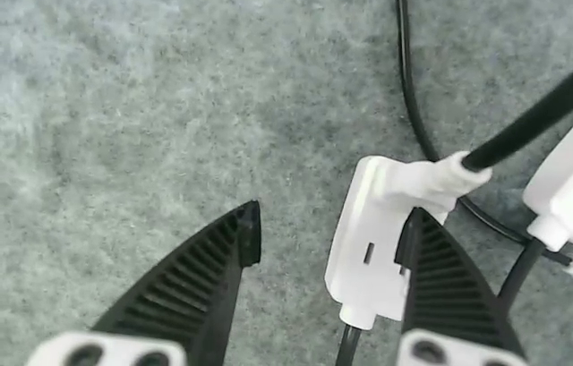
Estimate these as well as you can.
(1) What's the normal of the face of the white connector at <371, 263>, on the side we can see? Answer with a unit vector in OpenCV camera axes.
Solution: x=-0.03, y=0.18, z=-0.98
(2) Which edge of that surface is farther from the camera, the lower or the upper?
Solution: lower
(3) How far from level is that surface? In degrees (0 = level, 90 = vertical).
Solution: 1 degree
